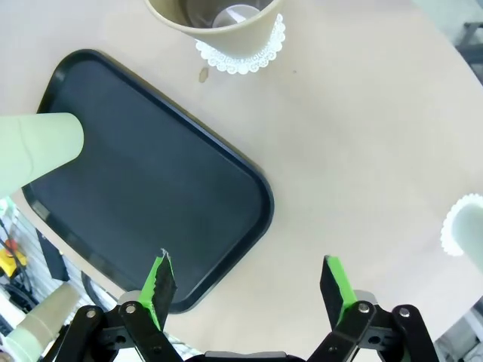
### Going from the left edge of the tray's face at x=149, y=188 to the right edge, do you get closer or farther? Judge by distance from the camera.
Closer

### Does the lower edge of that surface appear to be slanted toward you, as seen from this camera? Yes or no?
No

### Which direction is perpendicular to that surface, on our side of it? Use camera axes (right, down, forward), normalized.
[-0.10, 0.27, -0.96]

